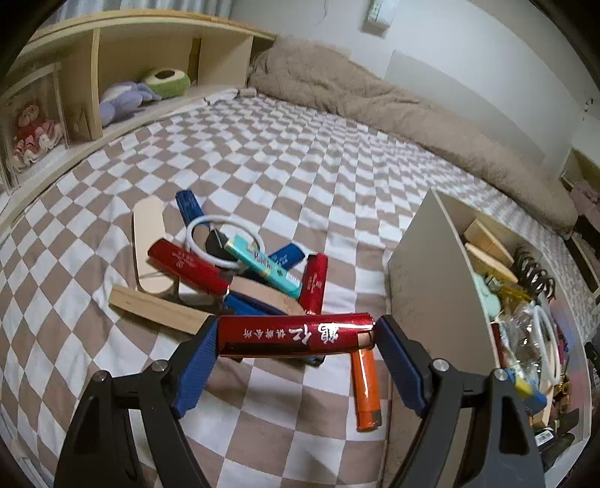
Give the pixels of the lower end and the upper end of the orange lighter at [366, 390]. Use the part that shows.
[368, 430] and [362, 349]
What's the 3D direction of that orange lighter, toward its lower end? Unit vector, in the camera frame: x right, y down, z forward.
(-0.03, 0.65, -0.76)
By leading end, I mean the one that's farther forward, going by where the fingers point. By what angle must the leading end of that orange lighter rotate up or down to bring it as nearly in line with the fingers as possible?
Turn it down by 29°
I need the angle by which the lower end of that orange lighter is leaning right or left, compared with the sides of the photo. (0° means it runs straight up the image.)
Right by 4°
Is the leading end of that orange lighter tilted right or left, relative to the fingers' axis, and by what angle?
Right by 3°
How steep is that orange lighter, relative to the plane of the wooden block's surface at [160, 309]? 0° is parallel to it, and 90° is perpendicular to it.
20°
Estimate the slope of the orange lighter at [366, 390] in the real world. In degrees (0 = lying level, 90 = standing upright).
3°
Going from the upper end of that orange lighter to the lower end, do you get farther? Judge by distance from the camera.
No
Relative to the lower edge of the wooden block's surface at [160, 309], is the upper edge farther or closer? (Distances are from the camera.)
Farther
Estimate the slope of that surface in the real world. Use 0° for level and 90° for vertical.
18°
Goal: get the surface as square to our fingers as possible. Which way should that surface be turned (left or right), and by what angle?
Turn it left by 10°
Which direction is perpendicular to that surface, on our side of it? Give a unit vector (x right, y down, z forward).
(0.16, -0.48, -0.87)
